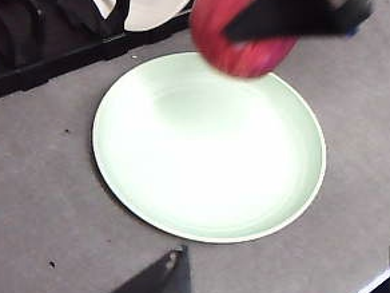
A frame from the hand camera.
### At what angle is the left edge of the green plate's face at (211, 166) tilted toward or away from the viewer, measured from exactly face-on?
8 degrees toward the viewer

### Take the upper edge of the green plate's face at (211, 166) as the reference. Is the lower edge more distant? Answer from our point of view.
no

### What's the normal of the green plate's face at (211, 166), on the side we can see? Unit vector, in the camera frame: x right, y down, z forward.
(0.10, -0.56, -0.82)

